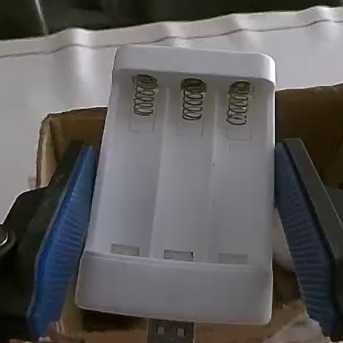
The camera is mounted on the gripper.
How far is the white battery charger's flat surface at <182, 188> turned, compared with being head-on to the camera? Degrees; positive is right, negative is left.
-2
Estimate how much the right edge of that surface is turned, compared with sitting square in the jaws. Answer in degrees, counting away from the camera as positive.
-3
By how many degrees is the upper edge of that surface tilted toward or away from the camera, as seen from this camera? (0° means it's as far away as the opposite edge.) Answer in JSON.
{"direction": "away", "degrees": 16}
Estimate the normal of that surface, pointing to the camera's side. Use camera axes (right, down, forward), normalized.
(-0.05, -0.32, -0.95)
